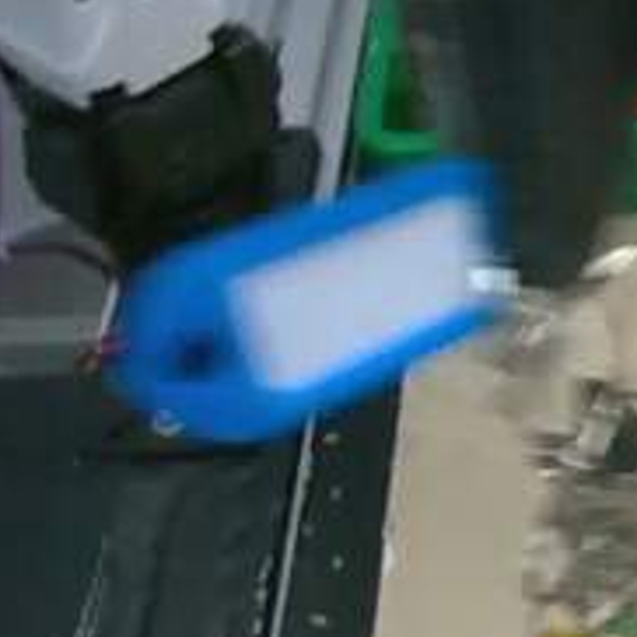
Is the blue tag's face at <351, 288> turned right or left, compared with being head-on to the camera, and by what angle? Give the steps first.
Normal (right, down, forward): (0.54, 0.13, -0.83)
Result: 34° right
